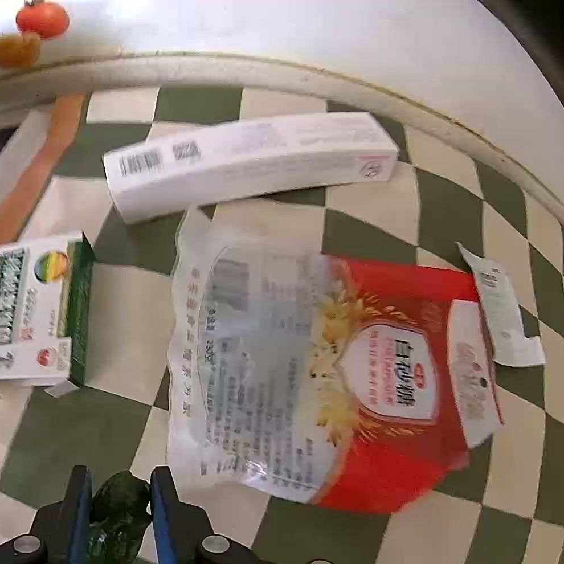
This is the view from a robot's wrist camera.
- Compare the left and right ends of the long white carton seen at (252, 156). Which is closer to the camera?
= Left
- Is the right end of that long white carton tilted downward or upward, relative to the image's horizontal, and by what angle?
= Up by 9°
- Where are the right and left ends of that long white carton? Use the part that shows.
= (397, 144) and (110, 192)
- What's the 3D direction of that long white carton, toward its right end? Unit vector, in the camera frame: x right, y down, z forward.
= [0.93, -0.23, 0.27]
